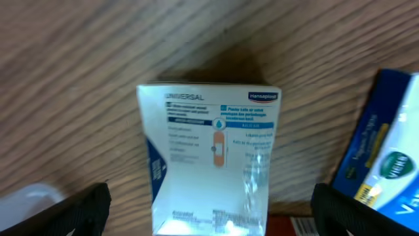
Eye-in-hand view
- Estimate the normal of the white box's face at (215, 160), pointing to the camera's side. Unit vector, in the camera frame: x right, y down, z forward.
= x=-0.14, y=0.33, z=-0.93
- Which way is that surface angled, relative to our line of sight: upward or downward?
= Down.
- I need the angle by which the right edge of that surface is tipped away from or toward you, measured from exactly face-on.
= 8 degrees toward.
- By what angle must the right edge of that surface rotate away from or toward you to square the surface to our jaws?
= Turn it 8 degrees away from me.
